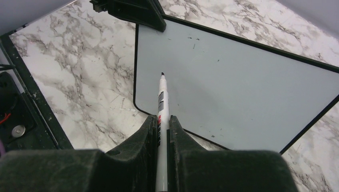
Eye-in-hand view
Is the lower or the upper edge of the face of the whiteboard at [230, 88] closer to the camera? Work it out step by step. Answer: Normal (right, down, forward): x=-0.35, y=0.48, z=-0.81
Result: the upper edge
